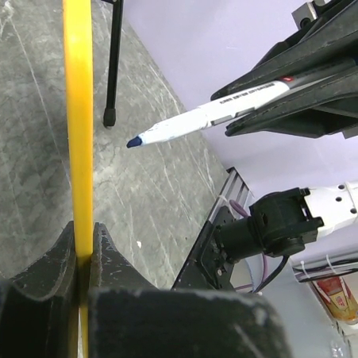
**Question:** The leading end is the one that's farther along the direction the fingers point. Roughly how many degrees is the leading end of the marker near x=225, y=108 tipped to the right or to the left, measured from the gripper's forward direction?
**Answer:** to the right by 62°

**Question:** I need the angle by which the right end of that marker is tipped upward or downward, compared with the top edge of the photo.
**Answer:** upward by 21°

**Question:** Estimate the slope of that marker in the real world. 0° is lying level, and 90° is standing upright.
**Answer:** 35°

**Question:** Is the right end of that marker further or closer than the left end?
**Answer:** further

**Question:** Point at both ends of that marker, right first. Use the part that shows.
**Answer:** x=357, y=59 and x=126, y=145

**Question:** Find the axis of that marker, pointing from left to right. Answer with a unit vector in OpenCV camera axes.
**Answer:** x=0.80, y=-0.35, z=0.48

